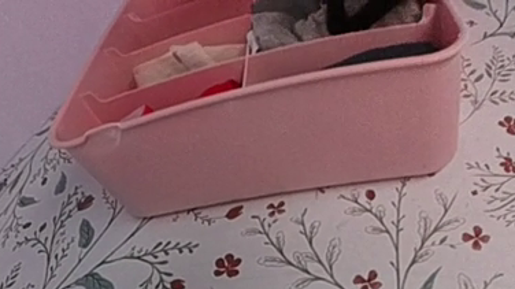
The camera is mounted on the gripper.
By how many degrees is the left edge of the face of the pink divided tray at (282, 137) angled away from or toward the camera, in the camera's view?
2° away
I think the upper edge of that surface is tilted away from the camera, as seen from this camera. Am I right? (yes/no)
No
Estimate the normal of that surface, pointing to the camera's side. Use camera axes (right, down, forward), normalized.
x=-0.05, y=0.73, z=-0.68
